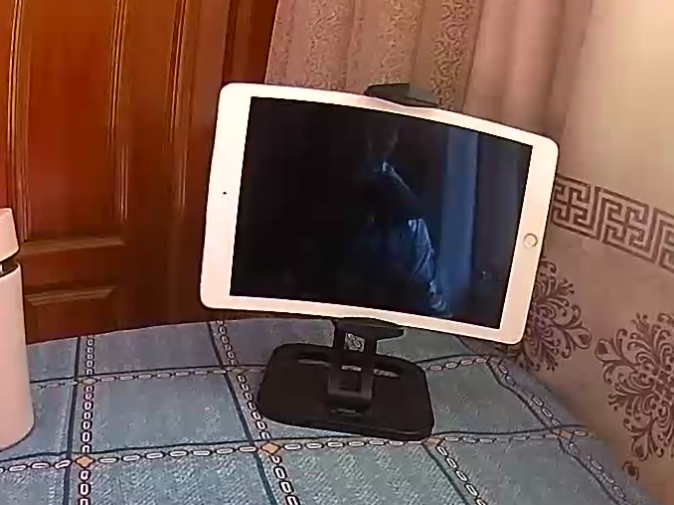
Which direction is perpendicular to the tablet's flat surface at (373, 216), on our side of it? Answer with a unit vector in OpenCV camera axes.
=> x=0.10, y=0.06, z=-0.99
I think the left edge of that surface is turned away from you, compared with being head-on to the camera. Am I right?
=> no
